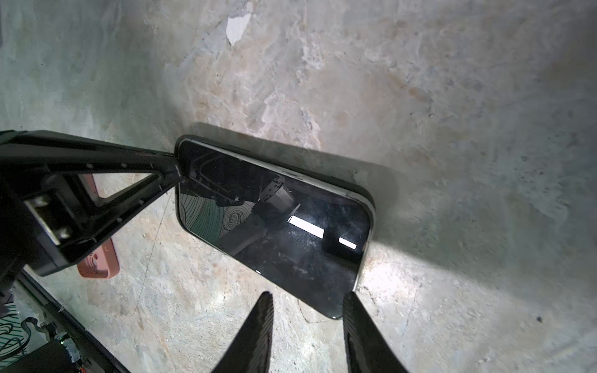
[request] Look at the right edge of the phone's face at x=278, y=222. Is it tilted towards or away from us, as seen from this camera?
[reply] Towards us.
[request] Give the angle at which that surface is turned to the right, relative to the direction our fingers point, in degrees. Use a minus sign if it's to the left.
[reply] -25
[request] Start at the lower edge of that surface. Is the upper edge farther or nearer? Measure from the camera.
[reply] Nearer.
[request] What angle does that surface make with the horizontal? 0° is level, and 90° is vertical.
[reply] 2°.
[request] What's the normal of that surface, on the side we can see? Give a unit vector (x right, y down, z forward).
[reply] [-0.44, 0.23, -0.87]
